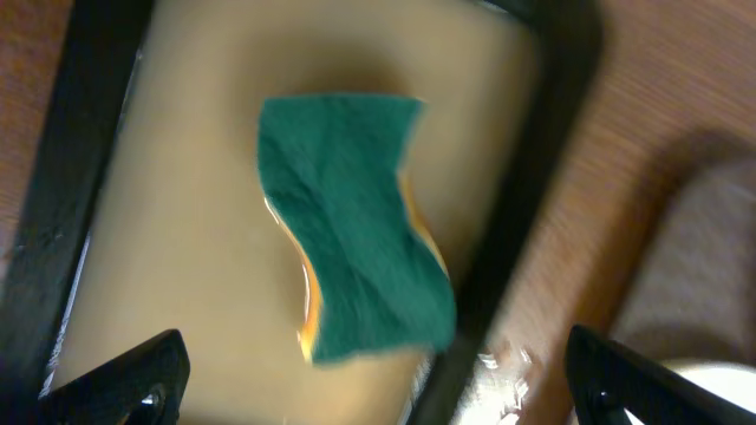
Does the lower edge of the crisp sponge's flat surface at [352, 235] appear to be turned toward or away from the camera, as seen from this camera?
Away from the camera
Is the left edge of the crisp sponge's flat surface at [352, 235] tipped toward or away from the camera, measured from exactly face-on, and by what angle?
Toward the camera by 5 degrees
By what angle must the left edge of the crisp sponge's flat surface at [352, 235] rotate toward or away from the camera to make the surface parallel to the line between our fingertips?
Turn it away from the camera by 9 degrees
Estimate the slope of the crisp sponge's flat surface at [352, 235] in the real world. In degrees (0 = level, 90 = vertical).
2 degrees
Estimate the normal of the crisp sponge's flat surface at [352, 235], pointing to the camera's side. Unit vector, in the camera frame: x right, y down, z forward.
(0.15, 0.14, -0.98)
